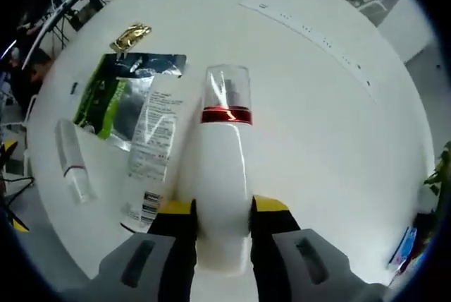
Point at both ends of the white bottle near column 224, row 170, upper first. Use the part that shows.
column 225, row 65 and column 223, row 274
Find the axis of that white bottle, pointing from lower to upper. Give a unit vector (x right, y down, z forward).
(0.00, -0.99, 0.13)
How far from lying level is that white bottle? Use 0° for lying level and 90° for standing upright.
2 deg
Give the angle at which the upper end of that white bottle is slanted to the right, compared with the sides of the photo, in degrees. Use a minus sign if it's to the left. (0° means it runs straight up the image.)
0
